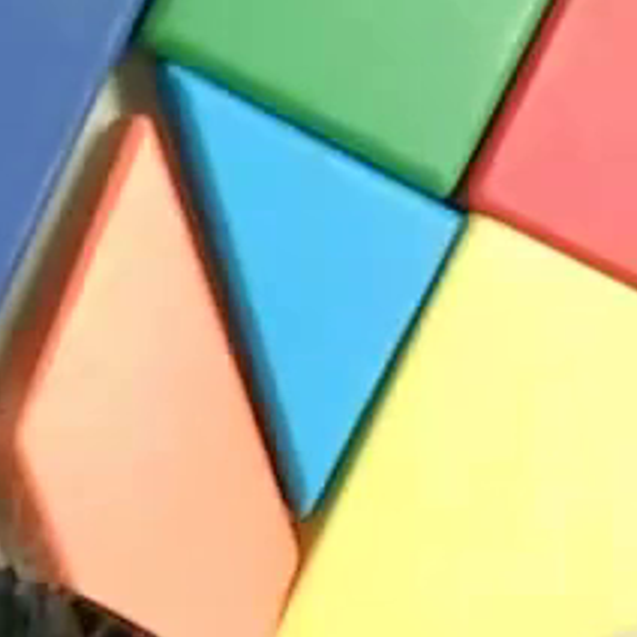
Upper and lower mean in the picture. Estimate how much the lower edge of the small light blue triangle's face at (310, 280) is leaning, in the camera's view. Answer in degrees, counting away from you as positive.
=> 5
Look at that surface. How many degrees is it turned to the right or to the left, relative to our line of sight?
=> 17 degrees to the right
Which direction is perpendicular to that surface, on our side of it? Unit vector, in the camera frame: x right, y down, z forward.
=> x=0.30, y=0.11, z=-0.95
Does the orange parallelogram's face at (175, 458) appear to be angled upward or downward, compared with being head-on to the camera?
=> downward
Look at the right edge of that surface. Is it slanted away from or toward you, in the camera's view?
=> away from me
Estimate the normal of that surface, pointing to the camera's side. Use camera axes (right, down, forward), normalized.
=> x=0.38, y=0.10, z=-0.92
